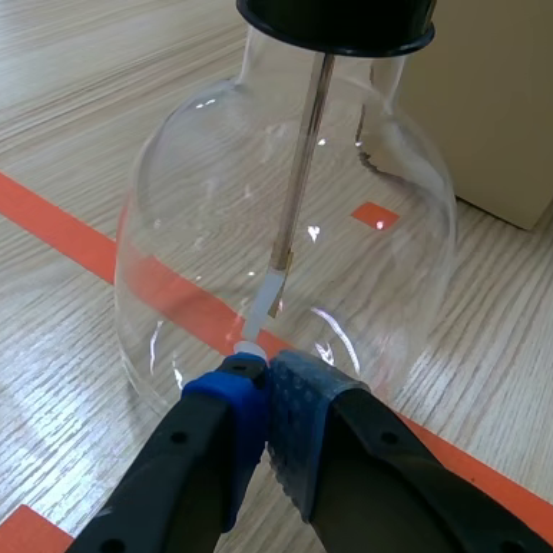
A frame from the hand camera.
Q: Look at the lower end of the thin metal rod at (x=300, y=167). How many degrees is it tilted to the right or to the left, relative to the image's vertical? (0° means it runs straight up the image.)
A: 13 degrees to the left.
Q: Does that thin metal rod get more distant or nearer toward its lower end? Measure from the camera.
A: More distant.
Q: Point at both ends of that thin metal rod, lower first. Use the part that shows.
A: (x=277, y=269) and (x=325, y=54)
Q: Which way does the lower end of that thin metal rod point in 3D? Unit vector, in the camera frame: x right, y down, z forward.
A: (-0.19, 0.87, 0.45)
